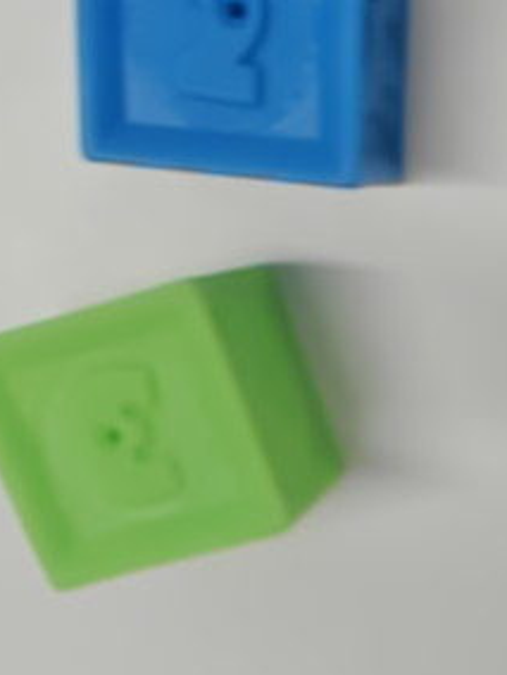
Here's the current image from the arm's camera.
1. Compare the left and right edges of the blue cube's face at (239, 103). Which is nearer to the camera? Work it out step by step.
Normal (right, down, forward): (-0.33, 0.11, -0.94)
Result: Right.
